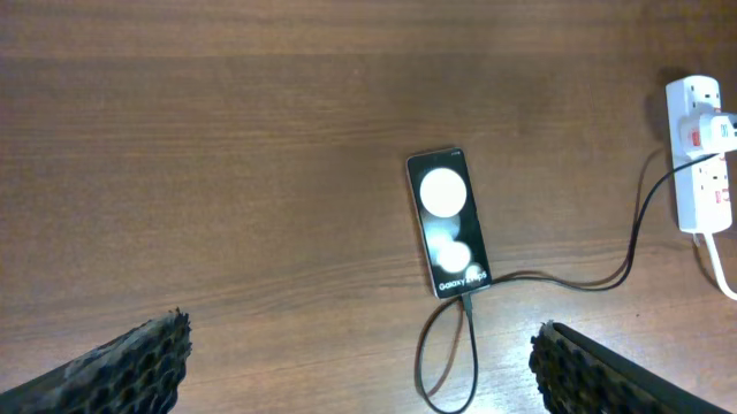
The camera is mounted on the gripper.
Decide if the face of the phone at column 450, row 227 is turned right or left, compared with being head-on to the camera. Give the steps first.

Normal (right, down, forward): (0.19, -0.05, -0.98)
Result: right

